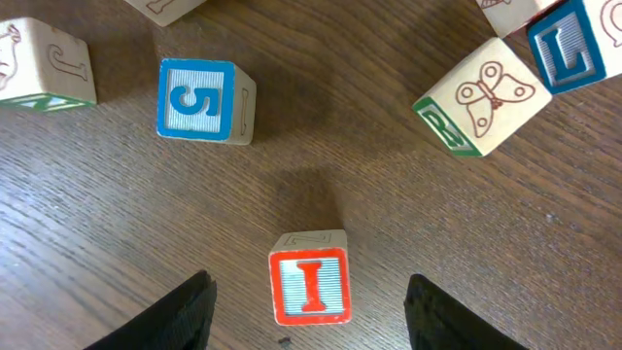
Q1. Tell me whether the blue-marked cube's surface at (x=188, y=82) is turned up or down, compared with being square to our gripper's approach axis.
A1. Up.

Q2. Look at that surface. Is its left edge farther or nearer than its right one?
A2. Farther.

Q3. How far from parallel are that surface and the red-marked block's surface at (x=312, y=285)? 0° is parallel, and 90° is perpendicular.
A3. 3 degrees.

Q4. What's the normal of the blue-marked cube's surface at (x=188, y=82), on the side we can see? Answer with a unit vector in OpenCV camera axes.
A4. (-0.10, 0.09, -0.99)

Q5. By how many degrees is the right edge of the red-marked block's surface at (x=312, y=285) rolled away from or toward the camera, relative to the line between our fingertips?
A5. 5 degrees toward.

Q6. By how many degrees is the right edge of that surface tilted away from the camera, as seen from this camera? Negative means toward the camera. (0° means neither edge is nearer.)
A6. -5

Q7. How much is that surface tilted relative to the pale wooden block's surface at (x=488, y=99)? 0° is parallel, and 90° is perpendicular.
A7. 2 degrees.

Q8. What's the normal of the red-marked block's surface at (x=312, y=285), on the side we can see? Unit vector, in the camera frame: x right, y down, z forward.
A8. (-0.09, 0.05, -0.99)

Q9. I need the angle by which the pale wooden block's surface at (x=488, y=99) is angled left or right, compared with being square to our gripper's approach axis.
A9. 7 degrees left.

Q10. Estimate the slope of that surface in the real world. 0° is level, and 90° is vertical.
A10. 1 degree.

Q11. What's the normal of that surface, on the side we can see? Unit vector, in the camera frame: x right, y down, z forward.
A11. (-0.10, 0.08, -0.99)

